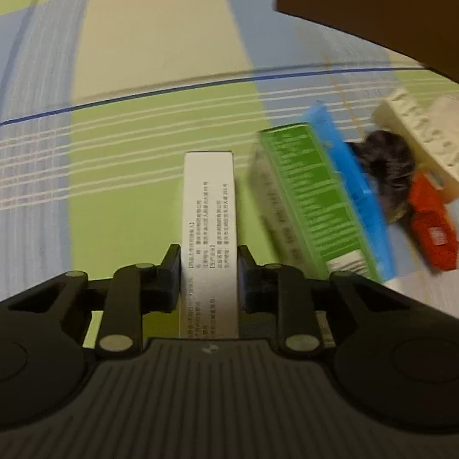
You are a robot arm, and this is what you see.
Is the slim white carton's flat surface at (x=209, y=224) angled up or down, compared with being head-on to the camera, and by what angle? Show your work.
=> Normal (right, down, forward): (0.04, -0.28, -0.96)
Result: 17 deg up.
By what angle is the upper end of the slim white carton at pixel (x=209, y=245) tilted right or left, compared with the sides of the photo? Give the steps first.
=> Ends: upper (x=206, y=151); lower (x=212, y=338)
Result: 2 deg left.
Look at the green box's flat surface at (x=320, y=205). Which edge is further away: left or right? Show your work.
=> Normal (right, down, forward): (0.07, -0.30, -0.95)
Result: Right.
